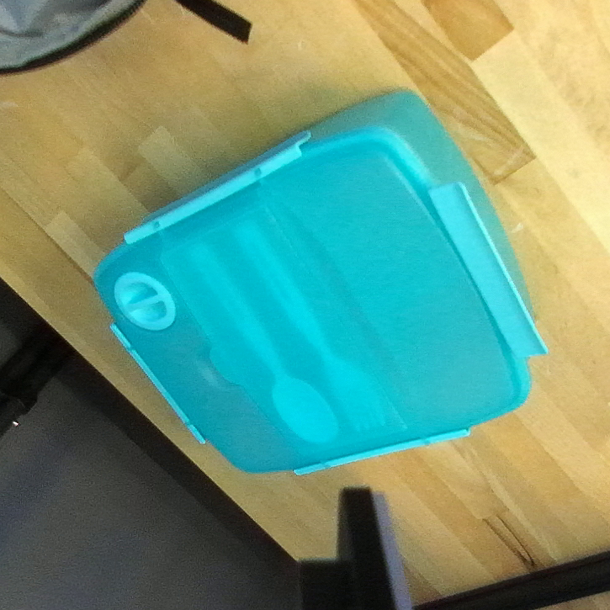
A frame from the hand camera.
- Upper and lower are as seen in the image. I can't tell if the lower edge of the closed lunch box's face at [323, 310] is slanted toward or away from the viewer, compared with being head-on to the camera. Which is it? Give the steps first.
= Normal (right, down, forward): (-0.26, 0.61, -0.75)
Result: Away from the viewer.
